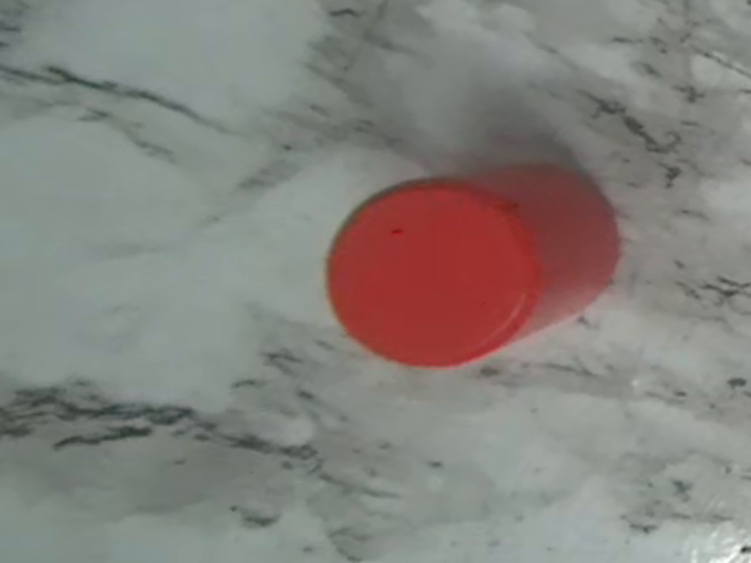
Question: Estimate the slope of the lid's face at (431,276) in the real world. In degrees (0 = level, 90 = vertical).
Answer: 2 deg

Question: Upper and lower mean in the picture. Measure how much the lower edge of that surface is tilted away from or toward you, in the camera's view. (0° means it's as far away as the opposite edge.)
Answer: away by 10 deg

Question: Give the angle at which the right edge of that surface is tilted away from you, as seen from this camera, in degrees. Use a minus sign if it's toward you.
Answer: -25

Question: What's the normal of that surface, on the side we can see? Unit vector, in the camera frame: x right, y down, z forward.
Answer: [-0.44, 0.16, -0.89]

